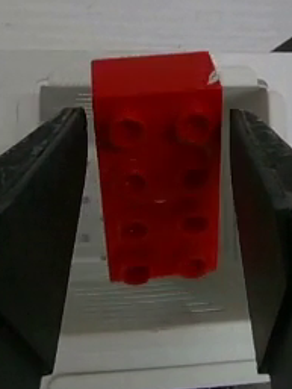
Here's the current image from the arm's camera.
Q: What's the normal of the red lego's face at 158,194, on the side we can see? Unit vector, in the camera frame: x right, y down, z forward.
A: [0.03, 0.62, -0.78]
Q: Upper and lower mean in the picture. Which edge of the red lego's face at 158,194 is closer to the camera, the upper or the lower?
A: upper
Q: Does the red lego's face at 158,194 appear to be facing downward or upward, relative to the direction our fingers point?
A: up
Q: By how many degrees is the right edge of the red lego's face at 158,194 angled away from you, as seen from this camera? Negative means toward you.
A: 4
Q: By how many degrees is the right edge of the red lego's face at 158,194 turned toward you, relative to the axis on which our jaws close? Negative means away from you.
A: -4
